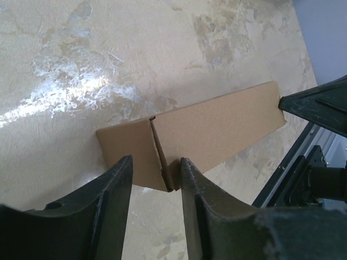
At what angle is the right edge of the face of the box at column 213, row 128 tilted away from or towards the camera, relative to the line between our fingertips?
away by 35°
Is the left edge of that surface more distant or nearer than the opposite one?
nearer
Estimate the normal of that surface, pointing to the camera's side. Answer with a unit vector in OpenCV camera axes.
(0.61, -0.11, -0.78)
